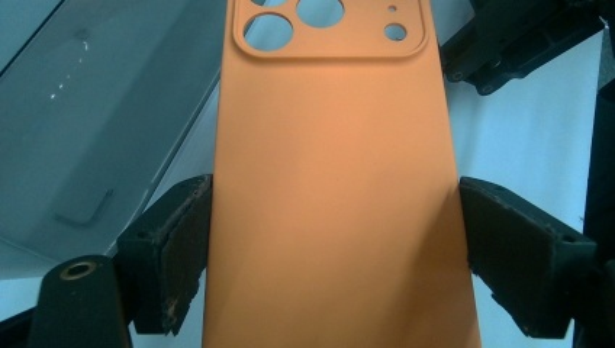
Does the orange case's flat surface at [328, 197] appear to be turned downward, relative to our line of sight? No.
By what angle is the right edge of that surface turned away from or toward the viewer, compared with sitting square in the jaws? 1 degree away.
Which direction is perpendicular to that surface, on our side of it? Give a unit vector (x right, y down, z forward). x=0.01, y=-0.22, z=-0.98
